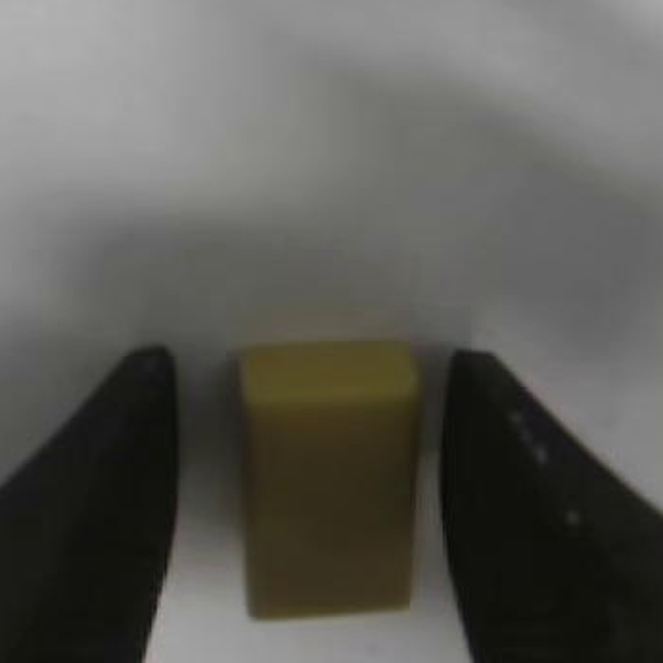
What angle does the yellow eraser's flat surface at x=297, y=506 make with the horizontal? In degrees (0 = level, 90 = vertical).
3 deg

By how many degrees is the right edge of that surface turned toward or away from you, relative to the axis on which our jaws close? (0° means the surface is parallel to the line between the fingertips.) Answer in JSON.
{"direction": "away", "degrees": 4}

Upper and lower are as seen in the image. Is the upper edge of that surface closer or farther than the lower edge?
Closer

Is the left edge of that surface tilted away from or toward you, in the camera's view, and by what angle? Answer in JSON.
{"direction": "toward", "degrees": 5}

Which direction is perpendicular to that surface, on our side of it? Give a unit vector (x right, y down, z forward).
[0.10, 0.45, -0.89]

